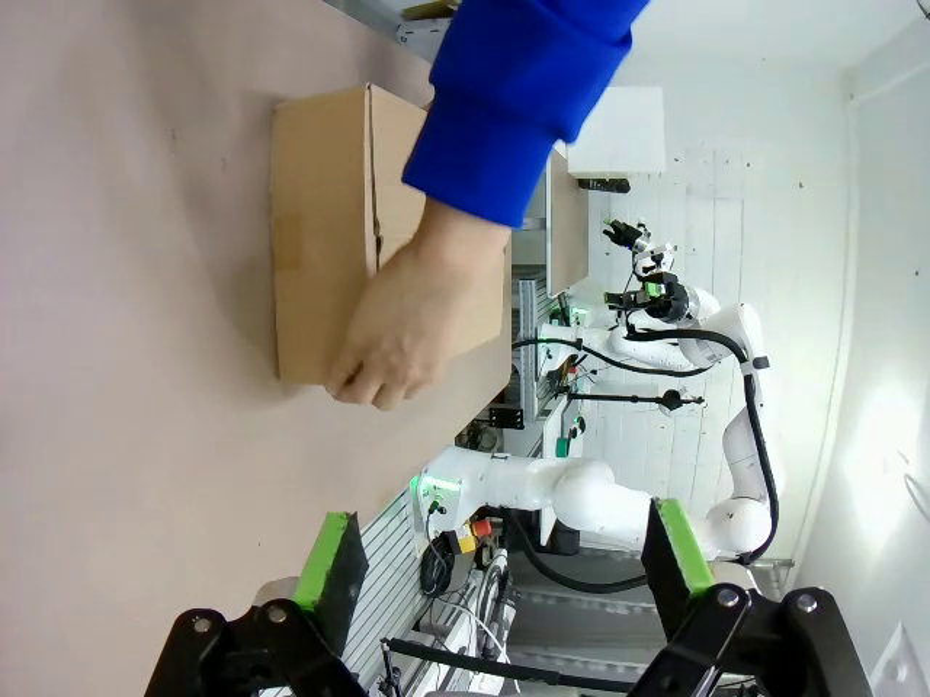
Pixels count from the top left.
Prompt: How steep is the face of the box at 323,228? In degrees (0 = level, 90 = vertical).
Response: 89°

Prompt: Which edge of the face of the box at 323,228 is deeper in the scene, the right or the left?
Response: left

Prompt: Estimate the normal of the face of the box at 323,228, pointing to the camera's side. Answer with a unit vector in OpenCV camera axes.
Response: [-0.33, 0.18, -0.93]

